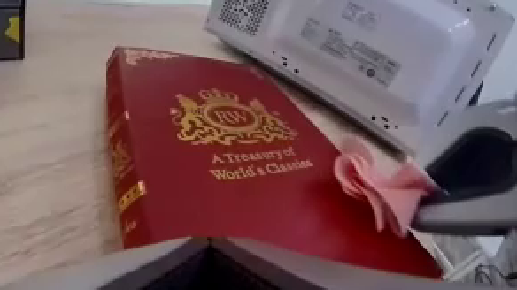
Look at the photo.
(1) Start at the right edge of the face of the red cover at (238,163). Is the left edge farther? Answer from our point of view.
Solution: no
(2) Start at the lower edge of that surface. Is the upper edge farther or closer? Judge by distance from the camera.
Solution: farther
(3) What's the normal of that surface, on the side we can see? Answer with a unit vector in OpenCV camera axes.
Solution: x=0.41, y=-0.71, z=-0.57
